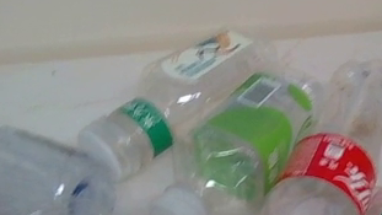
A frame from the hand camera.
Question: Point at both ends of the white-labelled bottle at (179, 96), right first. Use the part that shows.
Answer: (259, 29) and (98, 165)

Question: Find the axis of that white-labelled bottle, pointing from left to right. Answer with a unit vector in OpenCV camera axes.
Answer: x=0.67, y=-0.59, z=0.44

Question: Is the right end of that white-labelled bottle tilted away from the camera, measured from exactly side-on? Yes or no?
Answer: yes

